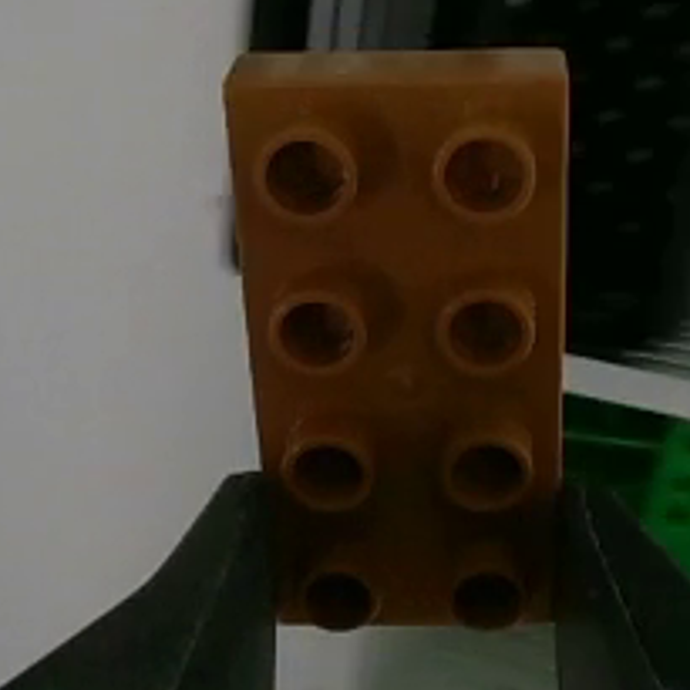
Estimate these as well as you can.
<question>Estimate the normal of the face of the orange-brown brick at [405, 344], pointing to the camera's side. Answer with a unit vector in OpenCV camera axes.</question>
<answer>x=-0.08, y=0.47, z=-0.88</answer>
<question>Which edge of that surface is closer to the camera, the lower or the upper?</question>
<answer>the upper edge</answer>
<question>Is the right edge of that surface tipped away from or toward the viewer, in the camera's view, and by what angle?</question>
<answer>3° toward the viewer</answer>
